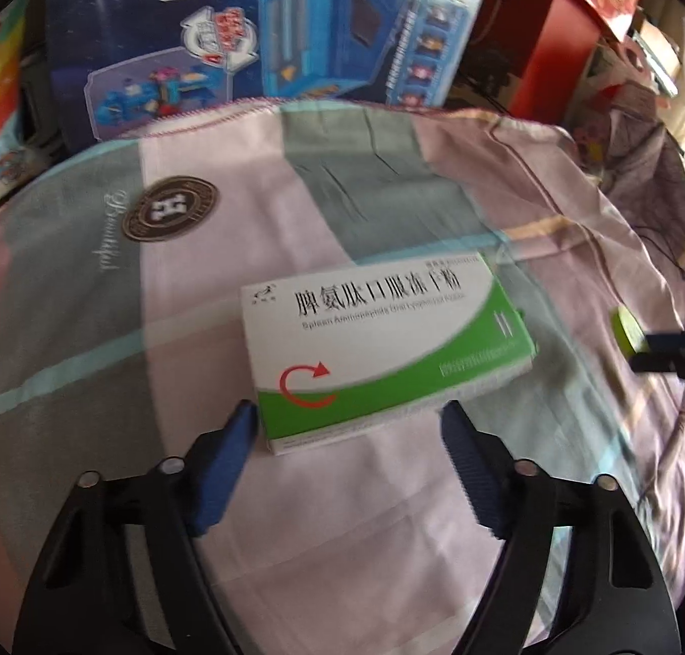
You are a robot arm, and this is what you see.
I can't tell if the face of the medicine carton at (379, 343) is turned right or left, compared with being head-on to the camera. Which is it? right
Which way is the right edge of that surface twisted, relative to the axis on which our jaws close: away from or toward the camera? away
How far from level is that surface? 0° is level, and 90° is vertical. 1°
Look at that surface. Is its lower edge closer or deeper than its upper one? closer
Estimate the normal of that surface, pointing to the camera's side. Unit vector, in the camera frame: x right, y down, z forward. [0.16, -0.49, -0.86]
